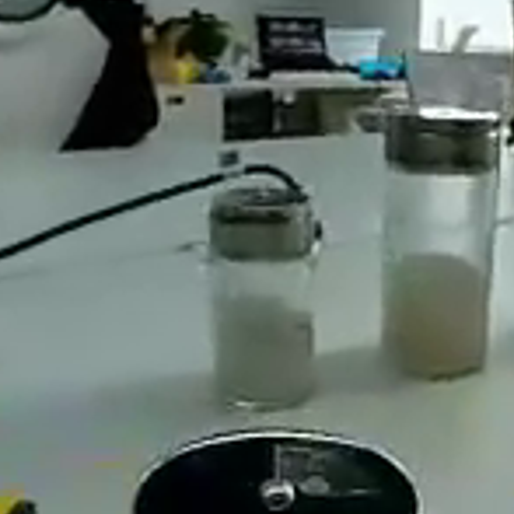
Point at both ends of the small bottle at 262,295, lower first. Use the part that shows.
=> 266,408 and 259,183
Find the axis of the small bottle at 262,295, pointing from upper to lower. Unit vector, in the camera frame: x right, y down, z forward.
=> x=0.03, y=0.96, z=0.28
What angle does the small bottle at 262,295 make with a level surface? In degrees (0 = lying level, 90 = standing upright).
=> 89°
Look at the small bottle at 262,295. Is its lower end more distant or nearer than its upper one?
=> more distant
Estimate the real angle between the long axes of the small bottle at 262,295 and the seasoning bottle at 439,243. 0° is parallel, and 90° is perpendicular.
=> 1°
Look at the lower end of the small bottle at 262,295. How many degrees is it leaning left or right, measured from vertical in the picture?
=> right by 2°
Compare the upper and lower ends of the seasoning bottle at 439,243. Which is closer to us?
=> the upper end
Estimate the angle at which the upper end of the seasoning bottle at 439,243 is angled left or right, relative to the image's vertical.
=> right by 3°
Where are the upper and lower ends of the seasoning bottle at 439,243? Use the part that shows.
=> 444,109 and 430,376
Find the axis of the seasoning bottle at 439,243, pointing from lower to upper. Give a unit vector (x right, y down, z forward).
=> x=-0.01, y=-0.96, z=-0.29
